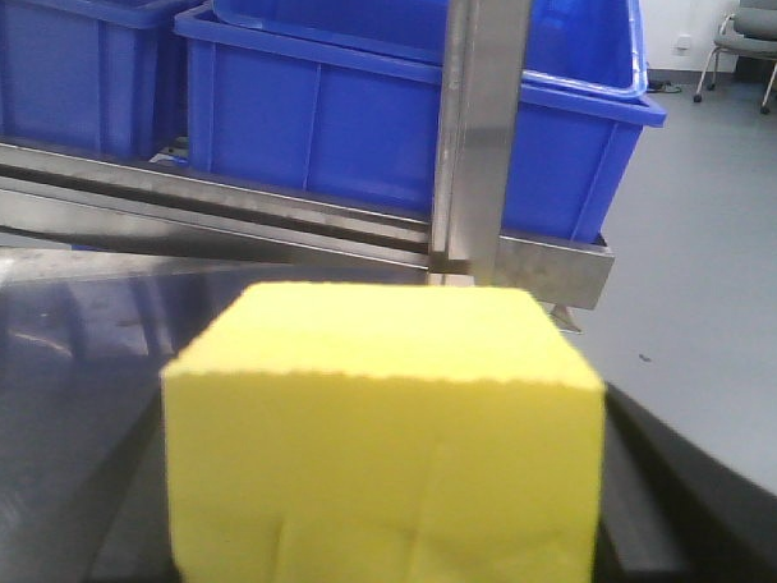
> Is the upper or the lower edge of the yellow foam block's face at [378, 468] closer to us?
the upper edge
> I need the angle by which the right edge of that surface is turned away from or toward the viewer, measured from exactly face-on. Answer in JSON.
{"direction": "toward", "degrees": 1}
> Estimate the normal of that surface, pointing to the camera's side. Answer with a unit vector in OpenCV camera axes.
(0.00, 0.35, -0.94)
